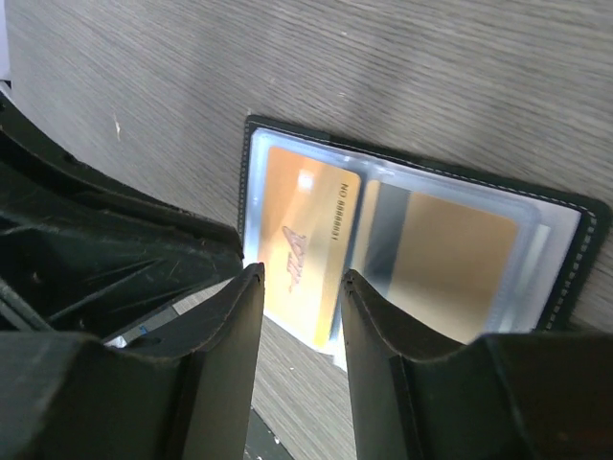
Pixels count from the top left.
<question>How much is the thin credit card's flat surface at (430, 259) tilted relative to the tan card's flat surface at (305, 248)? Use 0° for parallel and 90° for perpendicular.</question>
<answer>1 deg</answer>
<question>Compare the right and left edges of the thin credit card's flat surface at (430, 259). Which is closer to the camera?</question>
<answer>The right edge</answer>
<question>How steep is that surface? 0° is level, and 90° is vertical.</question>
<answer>2 deg</answer>
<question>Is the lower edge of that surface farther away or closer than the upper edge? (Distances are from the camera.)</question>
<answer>Farther away</answer>
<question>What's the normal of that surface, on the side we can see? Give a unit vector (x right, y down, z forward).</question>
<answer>x=-0.64, y=0.19, z=-0.74</answer>
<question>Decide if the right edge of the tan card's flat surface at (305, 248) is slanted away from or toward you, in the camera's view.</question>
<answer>Toward me</answer>
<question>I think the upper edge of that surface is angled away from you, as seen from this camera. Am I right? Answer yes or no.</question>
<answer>No</answer>
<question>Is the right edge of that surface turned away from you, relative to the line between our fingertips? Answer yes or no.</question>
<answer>No</answer>
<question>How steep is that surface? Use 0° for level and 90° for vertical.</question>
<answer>1 deg</answer>
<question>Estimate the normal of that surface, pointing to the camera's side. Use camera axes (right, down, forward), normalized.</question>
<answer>x=-0.66, y=0.18, z=-0.73</answer>
